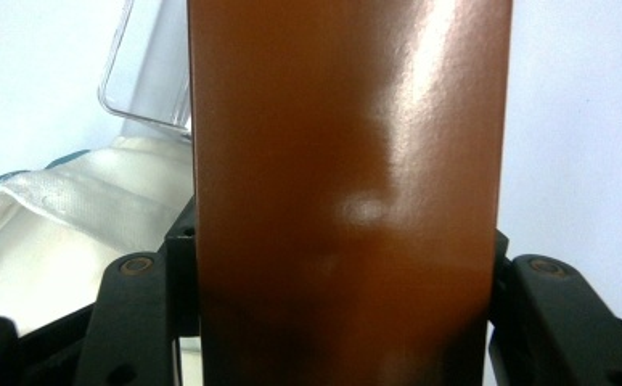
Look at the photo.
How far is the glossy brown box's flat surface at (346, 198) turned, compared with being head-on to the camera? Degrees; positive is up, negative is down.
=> -10
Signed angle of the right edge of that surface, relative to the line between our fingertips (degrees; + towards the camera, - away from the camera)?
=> 2
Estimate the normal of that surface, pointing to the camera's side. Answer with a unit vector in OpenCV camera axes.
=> x=0.03, y=0.16, z=-0.99
